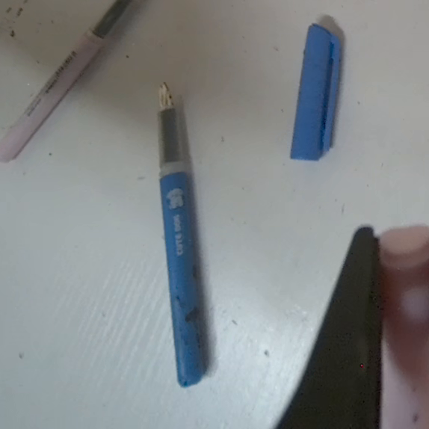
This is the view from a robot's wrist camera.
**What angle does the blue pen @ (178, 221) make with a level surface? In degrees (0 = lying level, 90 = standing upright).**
1°

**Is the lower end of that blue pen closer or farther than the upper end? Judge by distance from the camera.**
closer

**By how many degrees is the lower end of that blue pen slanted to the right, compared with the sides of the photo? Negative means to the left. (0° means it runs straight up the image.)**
5

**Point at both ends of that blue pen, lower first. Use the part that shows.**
(192, 384) and (167, 83)

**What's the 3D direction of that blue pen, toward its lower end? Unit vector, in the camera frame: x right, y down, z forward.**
[0.19, 0.96, -0.19]

